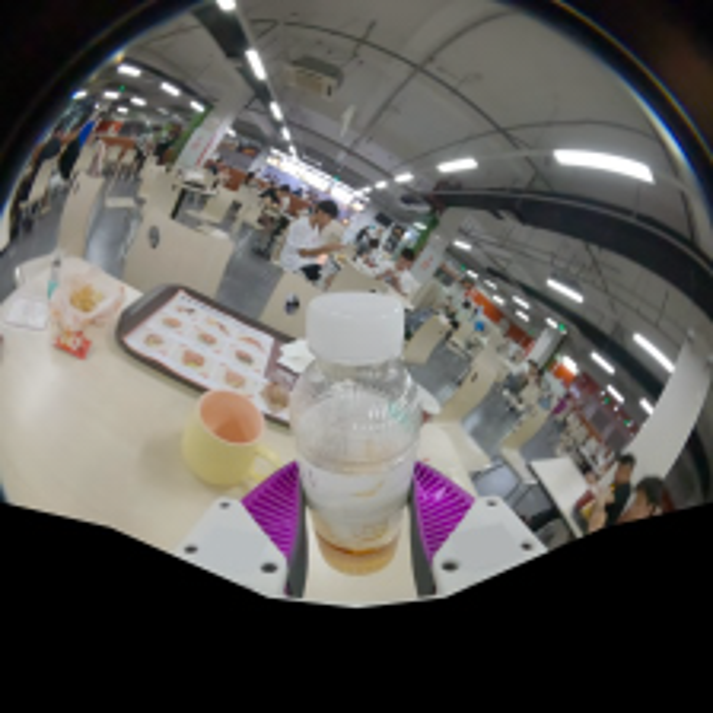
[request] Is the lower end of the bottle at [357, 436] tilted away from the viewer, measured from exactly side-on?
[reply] Yes
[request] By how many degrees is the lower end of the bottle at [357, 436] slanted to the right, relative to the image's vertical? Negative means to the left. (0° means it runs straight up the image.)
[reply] 2
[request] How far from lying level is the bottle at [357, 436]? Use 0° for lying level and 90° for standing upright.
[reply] 55 deg
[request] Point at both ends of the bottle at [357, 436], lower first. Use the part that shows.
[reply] [362, 574] and [352, 293]
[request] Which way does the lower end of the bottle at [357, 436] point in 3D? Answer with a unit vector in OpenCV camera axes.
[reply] [0.03, 0.96, 0.27]
